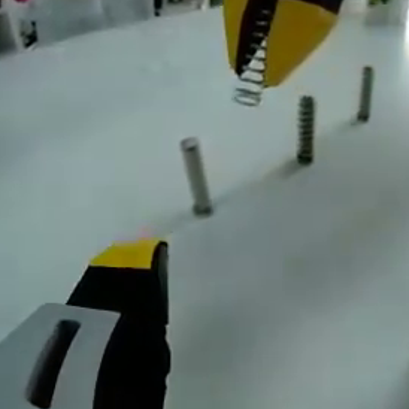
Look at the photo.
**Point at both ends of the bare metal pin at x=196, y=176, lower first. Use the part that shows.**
x=205, y=215 and x=189, y=137

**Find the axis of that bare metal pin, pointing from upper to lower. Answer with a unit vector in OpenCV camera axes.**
(0.16, 0.71, 0.69)

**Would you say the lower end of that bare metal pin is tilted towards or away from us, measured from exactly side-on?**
Away from us

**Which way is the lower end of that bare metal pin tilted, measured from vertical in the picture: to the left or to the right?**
To the right

